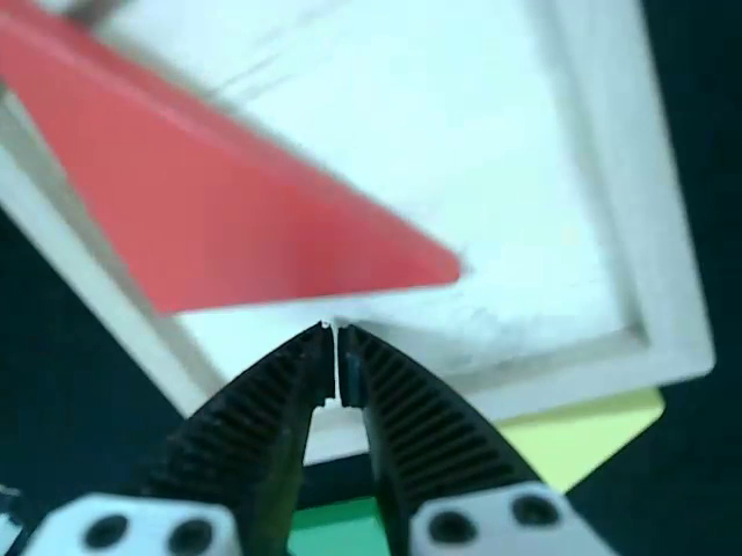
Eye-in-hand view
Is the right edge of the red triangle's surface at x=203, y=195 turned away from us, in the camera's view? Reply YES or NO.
NO
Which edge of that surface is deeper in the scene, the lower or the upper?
The lower edge
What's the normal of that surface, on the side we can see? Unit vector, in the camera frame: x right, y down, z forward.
x=-0.09, y=0.58, z=-0.81
